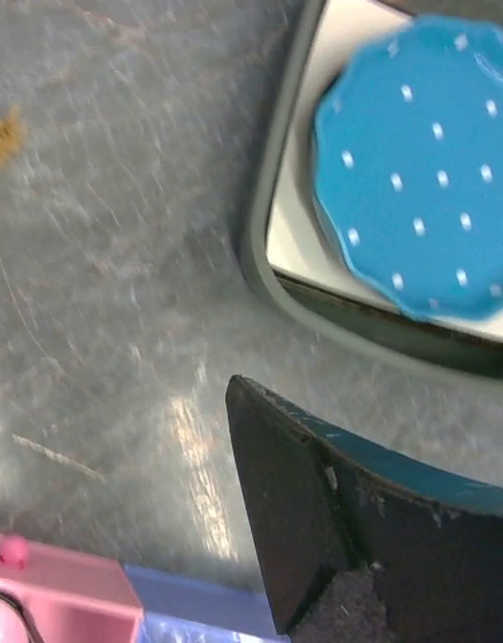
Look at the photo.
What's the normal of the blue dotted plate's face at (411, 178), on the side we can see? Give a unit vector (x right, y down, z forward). (0.43, 0.00, -0.90)
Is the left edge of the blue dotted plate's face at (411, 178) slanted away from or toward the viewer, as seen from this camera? toward the viewer
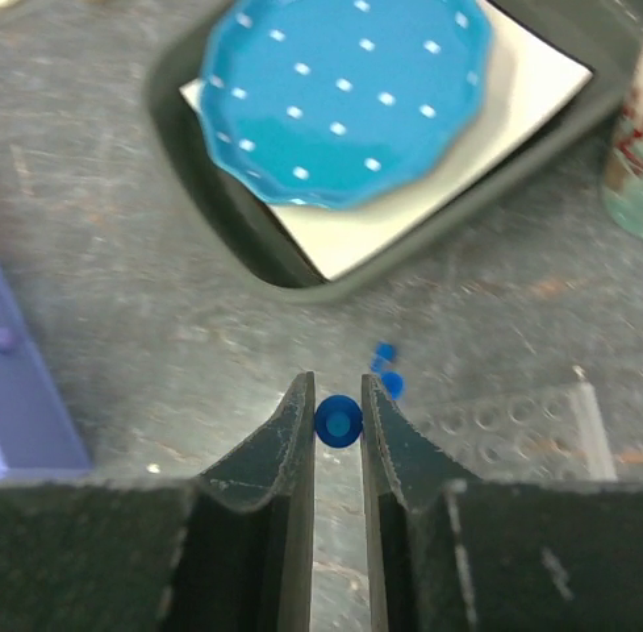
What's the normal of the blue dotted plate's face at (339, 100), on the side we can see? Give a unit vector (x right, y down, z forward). (-0.30, -0.21, -0.93)
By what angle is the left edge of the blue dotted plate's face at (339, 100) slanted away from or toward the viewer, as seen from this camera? away from the viewer by 18°
